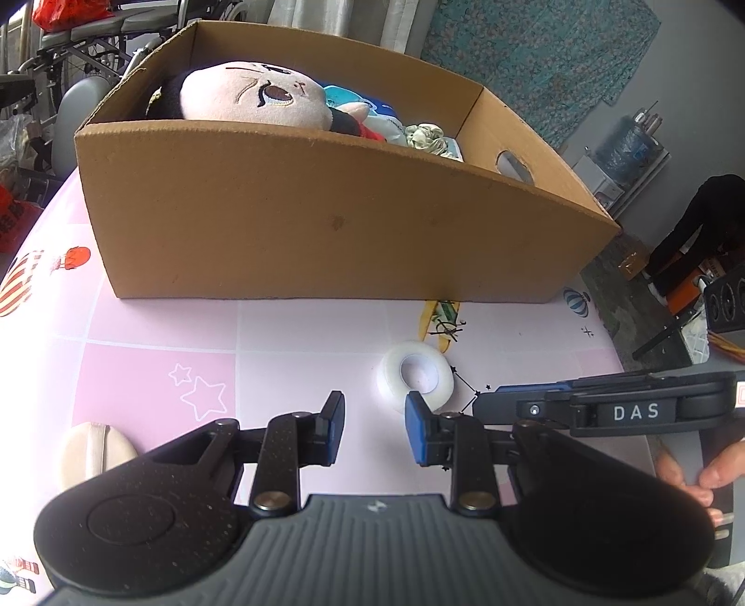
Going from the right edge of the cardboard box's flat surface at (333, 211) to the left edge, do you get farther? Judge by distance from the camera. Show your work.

Normal (right, down, forward): (0.22, 0.81, -0.54)
Result: No.

